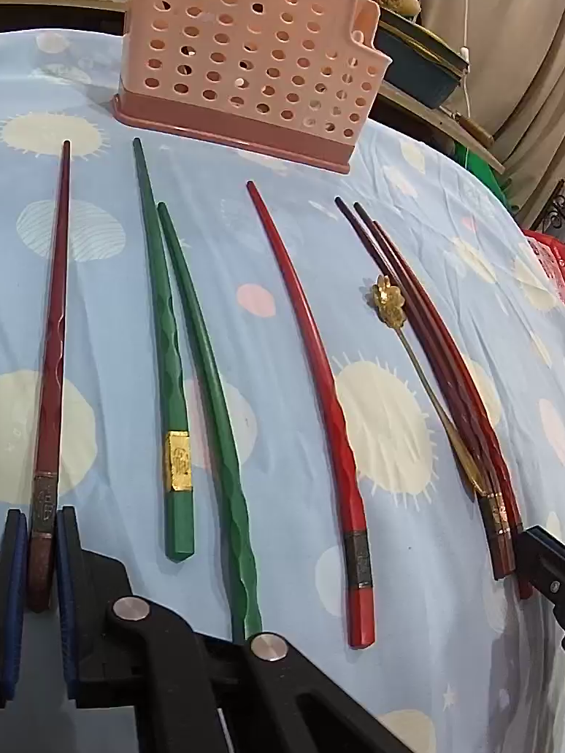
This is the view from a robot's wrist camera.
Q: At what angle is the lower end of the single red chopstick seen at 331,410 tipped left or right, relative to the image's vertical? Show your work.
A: Ends: lower 360,649; upper 248,182
Result: right by 14 deg
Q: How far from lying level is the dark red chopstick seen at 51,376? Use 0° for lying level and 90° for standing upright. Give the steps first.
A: Ends: upper 65,140; lower 36,611
Axis, lower to upper (right, down, forward): (-0.22, -0.83, 0.51)
Up: (0.46, -0.55, -0.70)
Result: 0 deg
